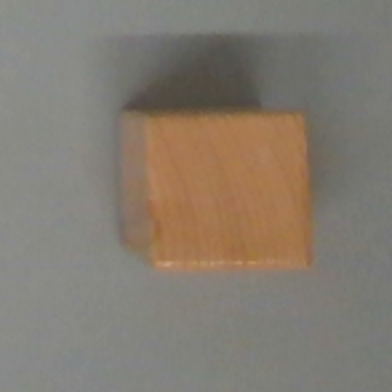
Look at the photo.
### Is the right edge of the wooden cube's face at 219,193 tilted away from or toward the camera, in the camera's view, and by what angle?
Away by 14°.

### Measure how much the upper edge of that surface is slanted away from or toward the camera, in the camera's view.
Toward by 6°.

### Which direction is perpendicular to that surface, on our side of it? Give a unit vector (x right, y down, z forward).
(0.22, 0.10, -0.97)

